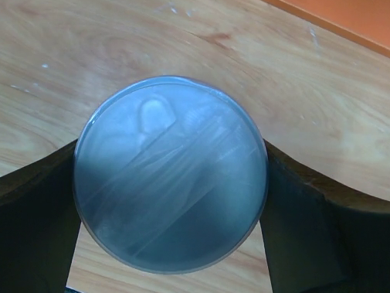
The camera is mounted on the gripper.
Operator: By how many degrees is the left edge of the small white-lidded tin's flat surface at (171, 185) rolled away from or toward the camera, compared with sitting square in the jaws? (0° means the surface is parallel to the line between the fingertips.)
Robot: 1° away from the camera.
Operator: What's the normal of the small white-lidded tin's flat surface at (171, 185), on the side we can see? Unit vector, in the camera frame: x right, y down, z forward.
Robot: [0.02, 0.01, -1.00]
